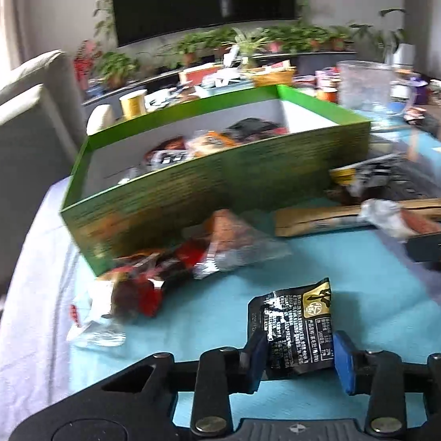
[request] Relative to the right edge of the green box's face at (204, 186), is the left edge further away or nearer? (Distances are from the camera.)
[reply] Nearer.
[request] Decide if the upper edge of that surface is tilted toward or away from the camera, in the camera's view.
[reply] Toward.
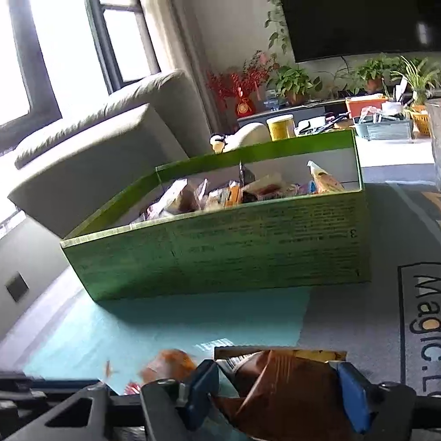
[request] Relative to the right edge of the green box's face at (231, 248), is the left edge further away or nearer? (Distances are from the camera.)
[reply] Further away.
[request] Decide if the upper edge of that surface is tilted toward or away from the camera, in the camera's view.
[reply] Toward.
